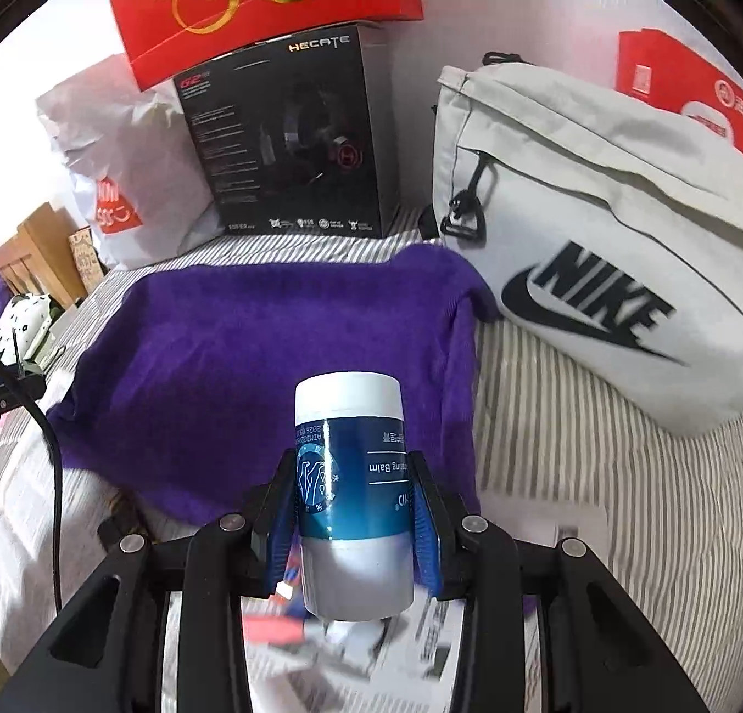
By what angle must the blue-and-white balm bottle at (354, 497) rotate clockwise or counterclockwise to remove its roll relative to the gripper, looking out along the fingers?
Turn it 5° CW
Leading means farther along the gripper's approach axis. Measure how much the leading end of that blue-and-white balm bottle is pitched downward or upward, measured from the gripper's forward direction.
50° up
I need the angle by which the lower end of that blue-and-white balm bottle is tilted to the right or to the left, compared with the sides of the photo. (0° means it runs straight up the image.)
4° right
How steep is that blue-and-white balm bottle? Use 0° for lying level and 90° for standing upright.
11°
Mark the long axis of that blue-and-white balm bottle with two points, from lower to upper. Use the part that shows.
(363, 621) and (345, 371)
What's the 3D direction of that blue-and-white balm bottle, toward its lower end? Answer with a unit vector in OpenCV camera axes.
[0.09, 0.88, -0.46]
